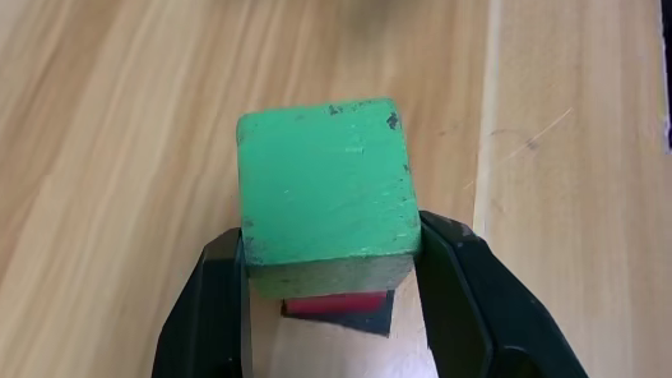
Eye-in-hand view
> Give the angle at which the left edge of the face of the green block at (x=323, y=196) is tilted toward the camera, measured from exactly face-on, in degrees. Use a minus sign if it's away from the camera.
1
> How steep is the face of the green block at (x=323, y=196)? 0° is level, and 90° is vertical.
1°.
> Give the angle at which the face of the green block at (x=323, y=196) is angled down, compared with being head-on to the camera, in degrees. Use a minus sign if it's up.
-23
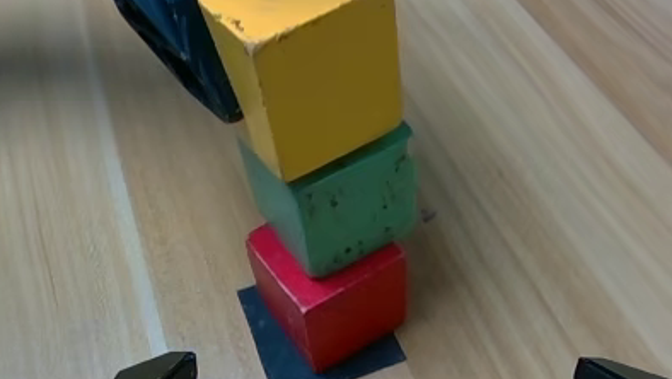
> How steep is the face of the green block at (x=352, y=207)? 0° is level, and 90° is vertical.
89°.
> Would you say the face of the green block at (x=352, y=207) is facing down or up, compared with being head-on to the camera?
Down.
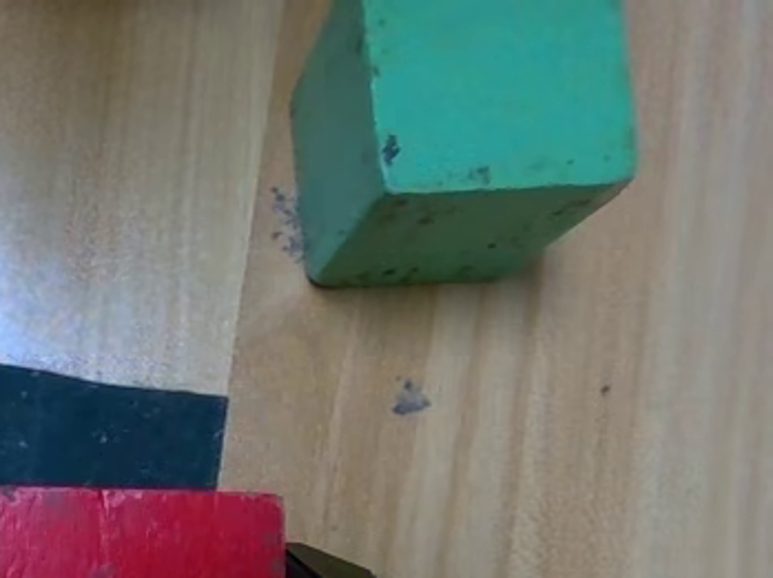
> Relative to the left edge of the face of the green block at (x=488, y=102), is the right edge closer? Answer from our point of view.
No.
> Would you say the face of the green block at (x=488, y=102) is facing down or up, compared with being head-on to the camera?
Up.
